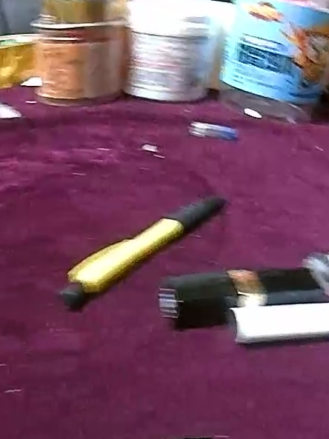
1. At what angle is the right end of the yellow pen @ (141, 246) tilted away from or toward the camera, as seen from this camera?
Away from the camera by 42°
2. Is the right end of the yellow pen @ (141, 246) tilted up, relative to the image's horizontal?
Yes
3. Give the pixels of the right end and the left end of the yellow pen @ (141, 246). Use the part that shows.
(223, 199) and (61, 298)
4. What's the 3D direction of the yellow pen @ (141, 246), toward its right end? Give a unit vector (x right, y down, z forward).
(0.63, -0.36, 0.69)
